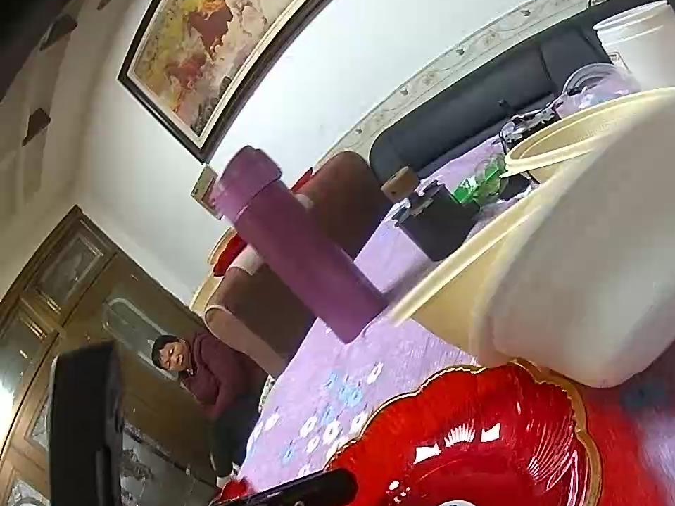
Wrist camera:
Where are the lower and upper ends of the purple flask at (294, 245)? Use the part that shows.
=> (366, 327) and (226, 162)
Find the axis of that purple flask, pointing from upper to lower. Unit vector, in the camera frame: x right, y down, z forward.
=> x=0.65, y=0.75, z=0.06
